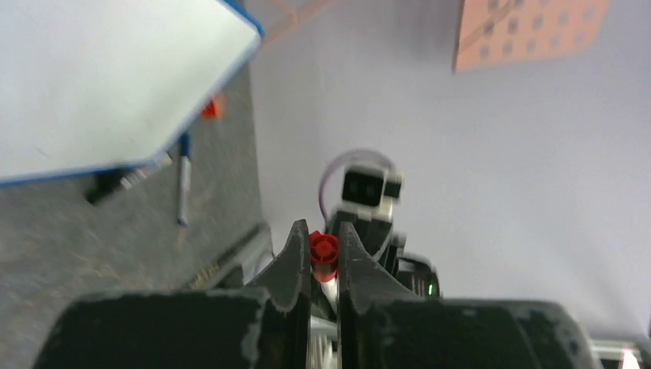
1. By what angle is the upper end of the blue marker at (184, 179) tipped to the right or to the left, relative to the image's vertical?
right by 3 deg
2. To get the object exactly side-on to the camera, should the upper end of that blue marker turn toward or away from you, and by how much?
turn it toward me by 3 deg
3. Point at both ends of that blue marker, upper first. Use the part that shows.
(186, 132) and (182, 226)
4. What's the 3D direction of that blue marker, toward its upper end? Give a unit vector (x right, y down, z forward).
[0.02, -1.00, 0.06]
